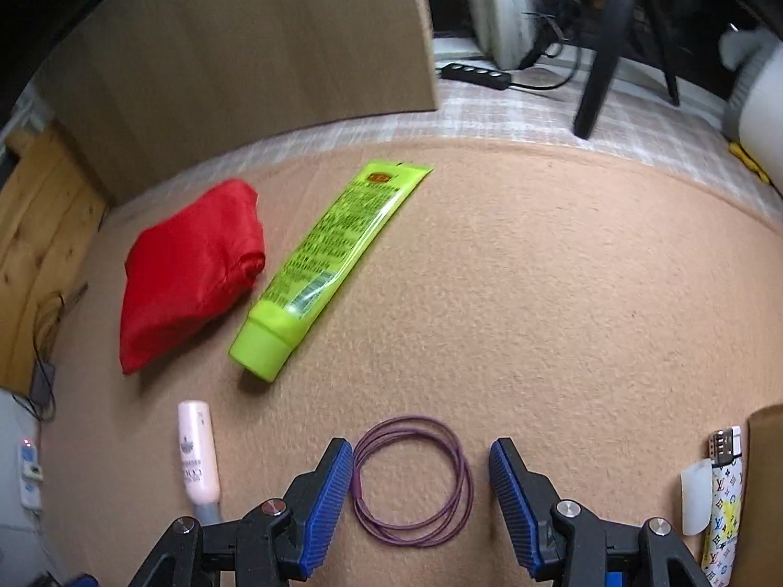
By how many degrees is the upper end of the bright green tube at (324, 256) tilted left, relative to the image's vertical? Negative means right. -37
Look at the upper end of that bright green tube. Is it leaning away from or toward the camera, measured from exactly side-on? Away from the camera
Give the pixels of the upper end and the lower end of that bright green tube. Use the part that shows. (412, 153) and (249, 370)
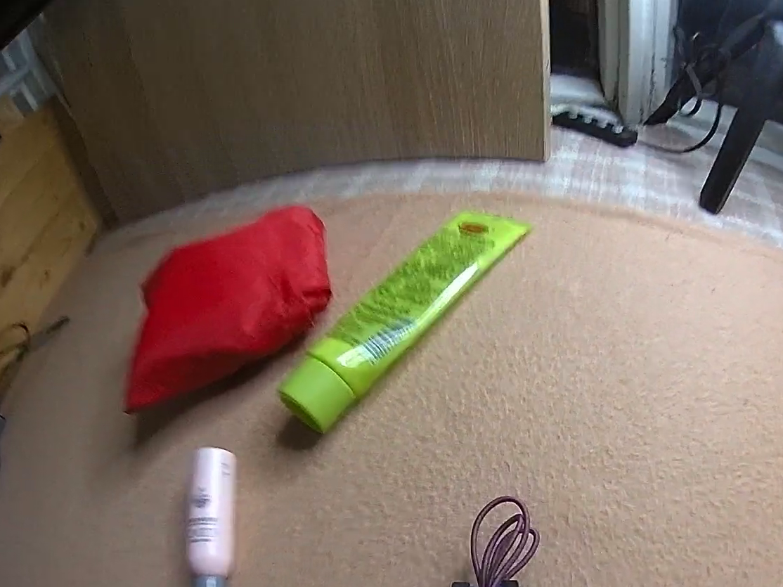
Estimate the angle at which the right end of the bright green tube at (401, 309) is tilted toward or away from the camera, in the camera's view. 35 deg away from the camera
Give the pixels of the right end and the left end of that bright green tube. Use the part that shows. (514, 209) and (298, 419)
